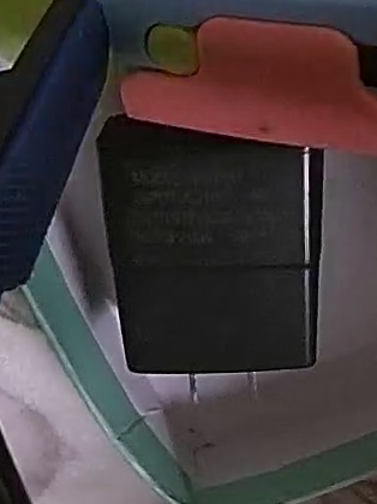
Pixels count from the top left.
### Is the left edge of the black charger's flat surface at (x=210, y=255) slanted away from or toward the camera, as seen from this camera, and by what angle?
7 degrees away from the camera

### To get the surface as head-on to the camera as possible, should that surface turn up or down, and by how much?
turn it 30 degrees up

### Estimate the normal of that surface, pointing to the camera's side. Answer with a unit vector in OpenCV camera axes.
(-0.13, 0.49, -0.86)

